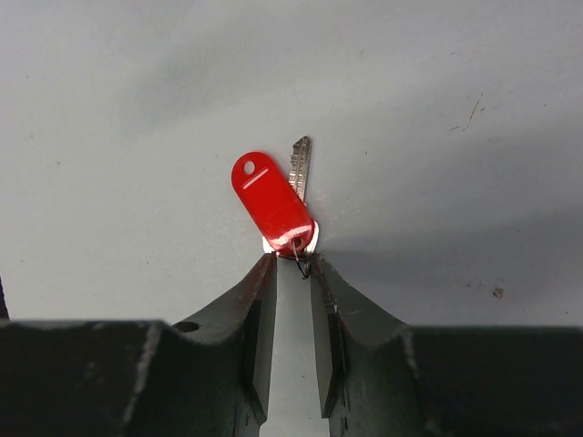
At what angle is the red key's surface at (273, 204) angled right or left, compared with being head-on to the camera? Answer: 20° left
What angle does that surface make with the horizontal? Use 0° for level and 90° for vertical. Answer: 5°
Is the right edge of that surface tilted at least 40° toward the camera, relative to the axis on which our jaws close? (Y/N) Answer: N
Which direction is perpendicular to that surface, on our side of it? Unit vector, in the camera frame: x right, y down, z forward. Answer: [-0.30, -0.03, -0.95]
